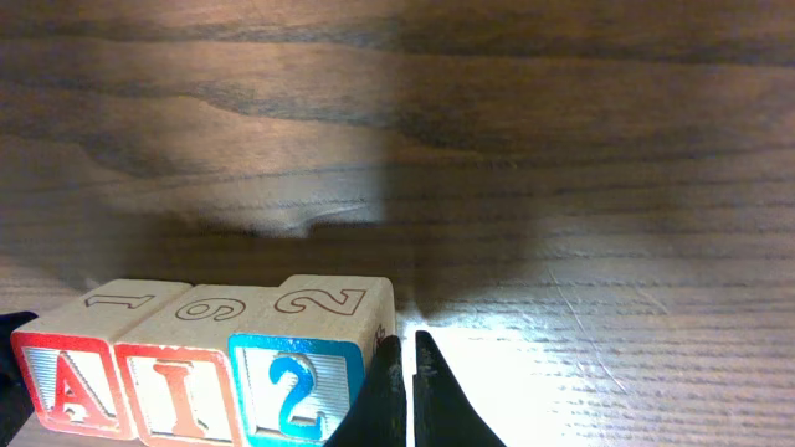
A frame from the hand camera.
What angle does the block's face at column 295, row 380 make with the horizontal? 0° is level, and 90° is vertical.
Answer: 3 deg
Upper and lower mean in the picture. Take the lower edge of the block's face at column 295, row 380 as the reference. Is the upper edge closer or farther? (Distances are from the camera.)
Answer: Closer
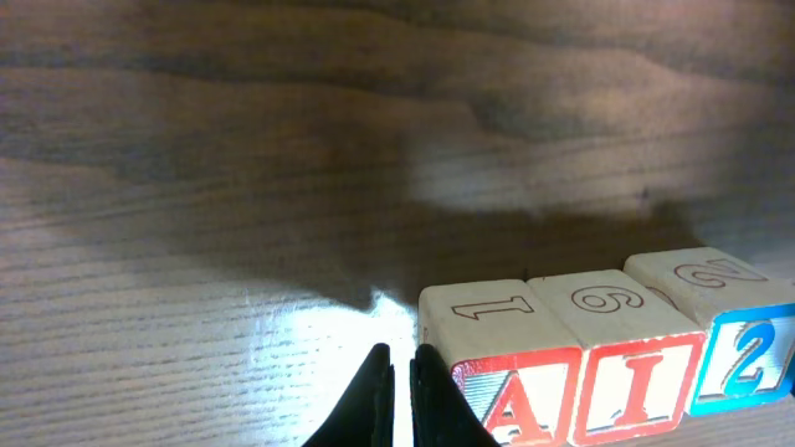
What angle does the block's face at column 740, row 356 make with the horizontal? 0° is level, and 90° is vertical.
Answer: 3 deg
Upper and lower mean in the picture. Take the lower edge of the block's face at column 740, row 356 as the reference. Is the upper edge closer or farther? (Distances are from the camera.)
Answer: Closer
